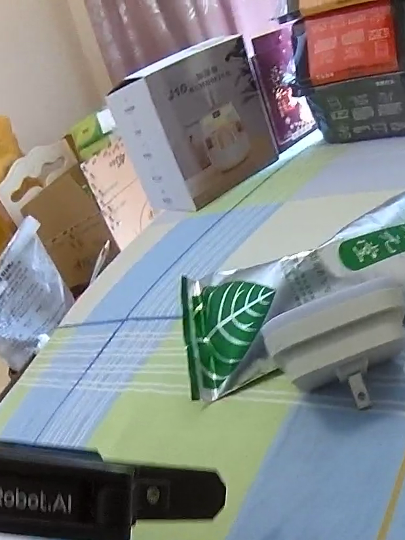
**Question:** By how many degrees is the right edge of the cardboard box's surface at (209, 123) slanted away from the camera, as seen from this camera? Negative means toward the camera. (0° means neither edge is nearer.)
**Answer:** 30

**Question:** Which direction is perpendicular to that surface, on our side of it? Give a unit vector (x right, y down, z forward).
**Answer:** [0.50, 0.16, -0.85]

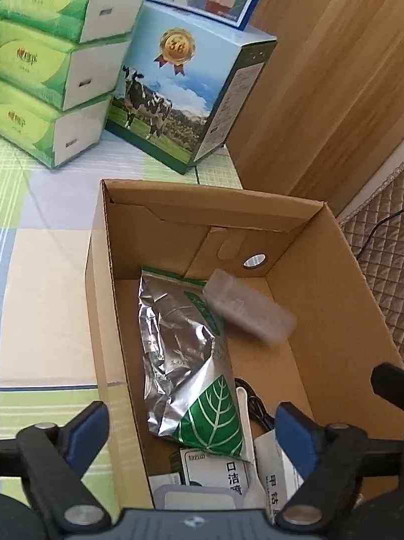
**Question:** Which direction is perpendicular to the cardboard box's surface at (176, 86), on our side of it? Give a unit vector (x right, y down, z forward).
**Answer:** [-0.45, 0.59, -0.67]

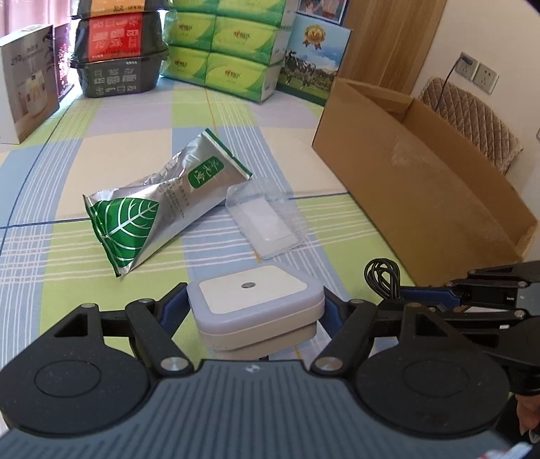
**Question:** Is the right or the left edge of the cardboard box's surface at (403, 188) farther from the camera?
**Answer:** left

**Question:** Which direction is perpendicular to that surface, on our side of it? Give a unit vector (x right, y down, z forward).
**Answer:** [-0.90, 0.19, -0.39]

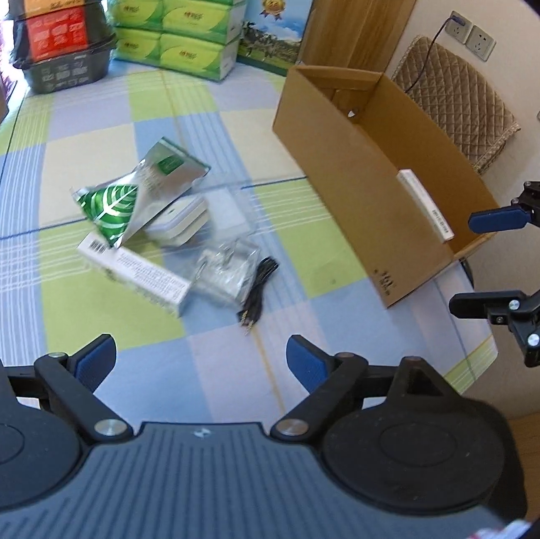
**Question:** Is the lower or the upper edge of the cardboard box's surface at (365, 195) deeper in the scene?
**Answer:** lower

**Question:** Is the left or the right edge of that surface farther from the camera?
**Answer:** left

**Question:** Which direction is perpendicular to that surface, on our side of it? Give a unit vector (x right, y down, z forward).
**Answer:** [-0.87, 0.30, -0.39]

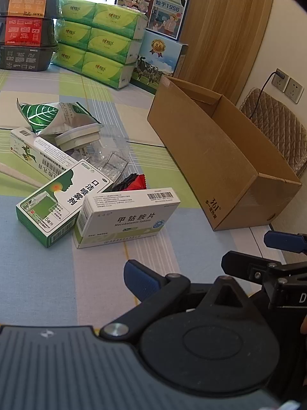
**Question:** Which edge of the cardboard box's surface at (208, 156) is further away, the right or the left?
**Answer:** left

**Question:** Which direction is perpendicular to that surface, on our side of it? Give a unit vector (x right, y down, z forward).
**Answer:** [-0.85, 0.02, -0.53]

